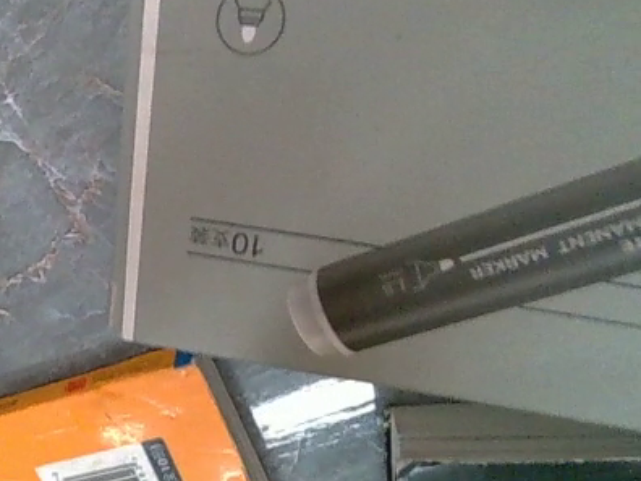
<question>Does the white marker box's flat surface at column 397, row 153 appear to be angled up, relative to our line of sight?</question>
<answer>no</answer>
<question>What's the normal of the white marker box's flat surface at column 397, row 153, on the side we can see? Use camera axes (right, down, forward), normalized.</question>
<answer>x=0.02, y=0.35, z=-0.94</answer>
